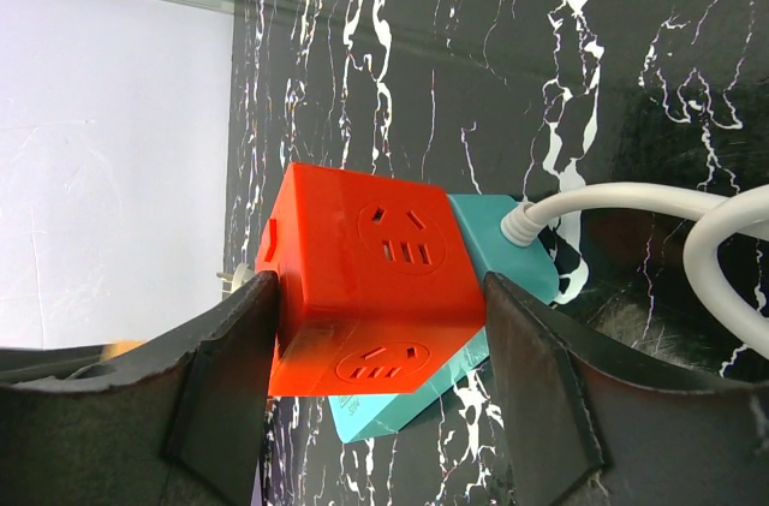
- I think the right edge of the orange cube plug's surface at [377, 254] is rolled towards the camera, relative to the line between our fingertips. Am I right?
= no
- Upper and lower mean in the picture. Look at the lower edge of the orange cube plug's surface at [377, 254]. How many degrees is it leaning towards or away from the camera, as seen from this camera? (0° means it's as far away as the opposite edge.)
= towards the camera by 37°
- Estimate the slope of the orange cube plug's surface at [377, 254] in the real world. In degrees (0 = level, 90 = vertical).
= 87°
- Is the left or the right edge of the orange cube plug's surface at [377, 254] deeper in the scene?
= the right edge
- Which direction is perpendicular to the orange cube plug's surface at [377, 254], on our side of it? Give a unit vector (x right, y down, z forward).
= [0.36, -0.57, -0.74]
